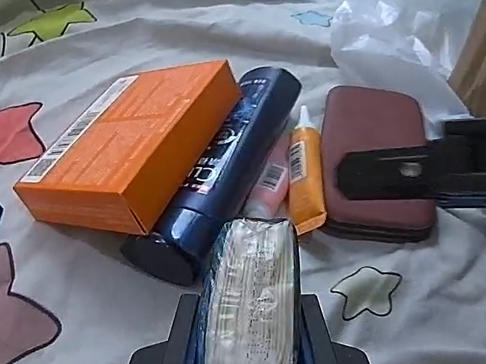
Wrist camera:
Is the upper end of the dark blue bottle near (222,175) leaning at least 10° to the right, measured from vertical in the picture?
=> Yes.
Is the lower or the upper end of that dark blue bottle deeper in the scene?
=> Upper.
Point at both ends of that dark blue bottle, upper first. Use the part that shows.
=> (285,69) and (160,282)
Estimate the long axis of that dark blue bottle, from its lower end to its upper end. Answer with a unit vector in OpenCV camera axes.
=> [0.39, -0.72, 0.58]
